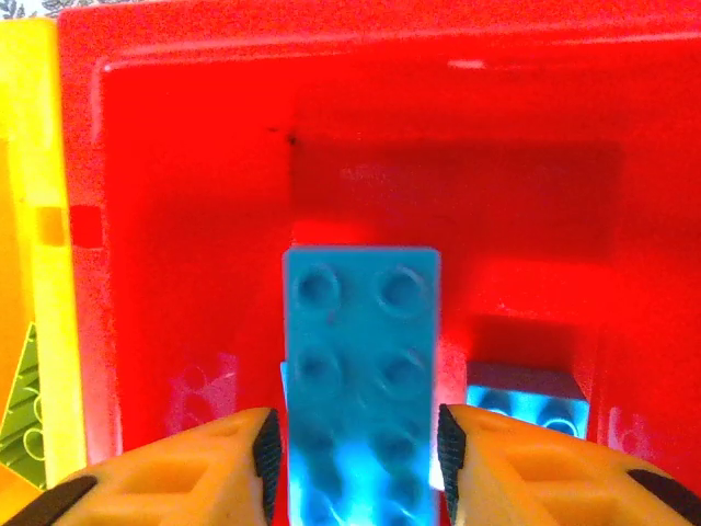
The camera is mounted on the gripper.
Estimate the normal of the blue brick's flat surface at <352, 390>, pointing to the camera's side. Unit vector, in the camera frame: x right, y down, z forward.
x=-0.11, y=0.09, z=-0.99
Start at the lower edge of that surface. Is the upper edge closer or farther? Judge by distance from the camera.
closer
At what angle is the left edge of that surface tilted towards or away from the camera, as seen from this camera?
away from the camera by 6°
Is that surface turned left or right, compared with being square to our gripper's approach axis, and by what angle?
left by 6°
